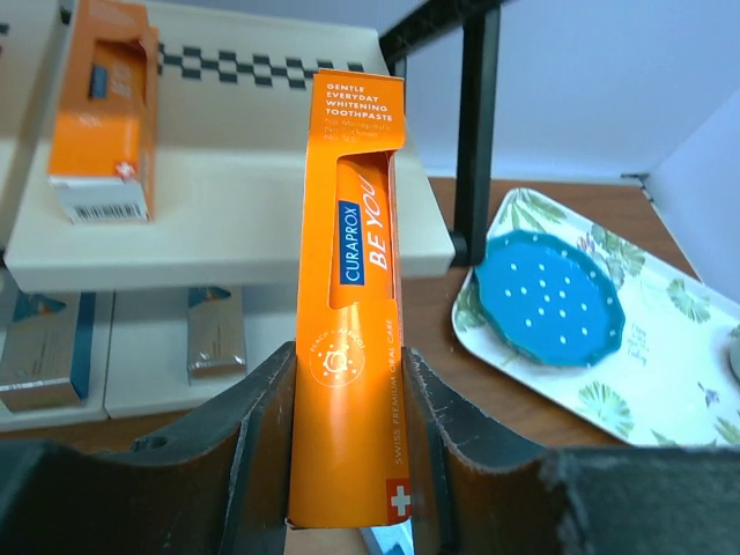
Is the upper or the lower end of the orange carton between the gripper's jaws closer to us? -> the lower end
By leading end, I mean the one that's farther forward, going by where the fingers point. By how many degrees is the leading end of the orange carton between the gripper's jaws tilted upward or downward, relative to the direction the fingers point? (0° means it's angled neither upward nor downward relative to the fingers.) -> upward by 14°
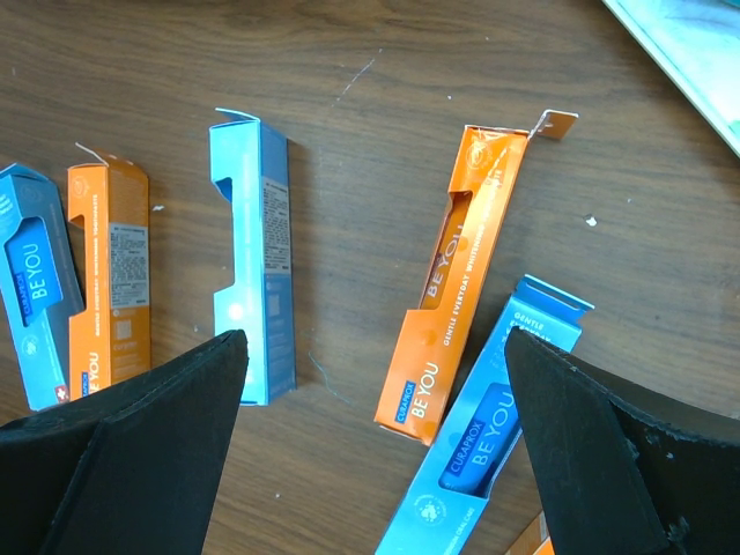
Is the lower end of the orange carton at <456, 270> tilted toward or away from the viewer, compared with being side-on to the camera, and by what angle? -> away from the viewer by 1°
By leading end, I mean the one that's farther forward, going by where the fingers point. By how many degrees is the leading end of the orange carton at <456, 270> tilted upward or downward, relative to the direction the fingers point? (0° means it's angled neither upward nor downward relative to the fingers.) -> upward by 45°
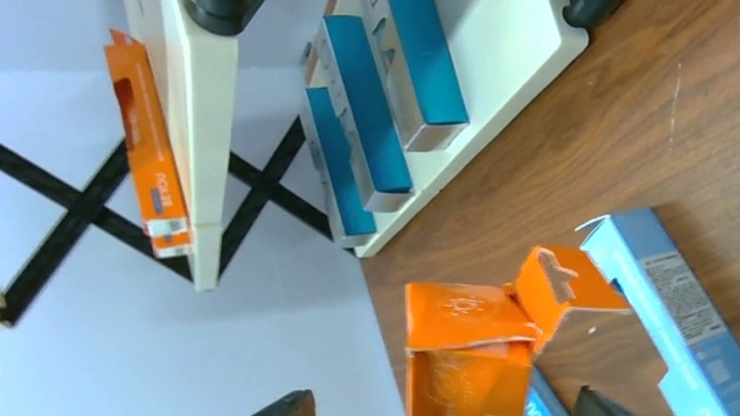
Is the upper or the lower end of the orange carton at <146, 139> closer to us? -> the lower end
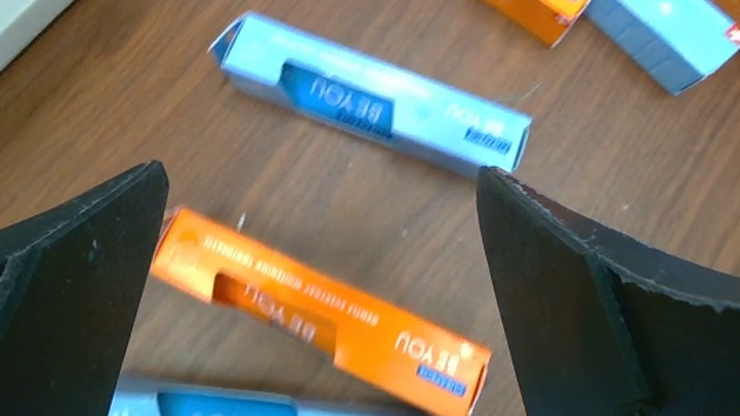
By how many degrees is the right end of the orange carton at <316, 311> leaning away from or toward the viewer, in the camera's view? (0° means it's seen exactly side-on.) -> toward the viewer by 3°
